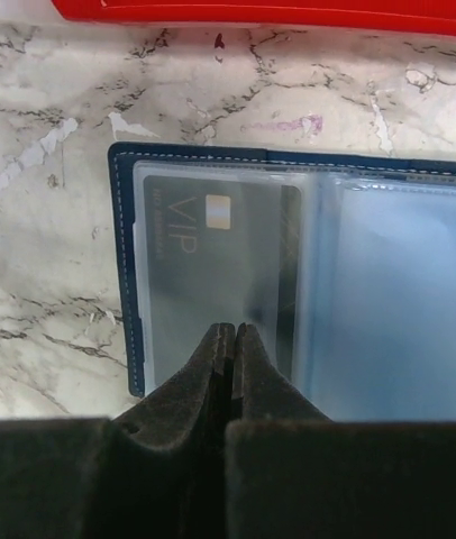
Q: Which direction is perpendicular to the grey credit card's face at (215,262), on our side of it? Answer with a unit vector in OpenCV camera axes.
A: (-0.40, 0.29, -0.87)
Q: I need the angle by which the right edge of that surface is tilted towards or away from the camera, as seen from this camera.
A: 26 degrees towards the camera
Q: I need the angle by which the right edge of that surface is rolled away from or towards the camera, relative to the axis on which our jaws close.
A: 21 degrees towards the camera
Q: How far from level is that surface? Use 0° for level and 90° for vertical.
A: 2 degrees
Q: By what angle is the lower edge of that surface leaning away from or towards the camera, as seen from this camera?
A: 18 degrees away from the camera
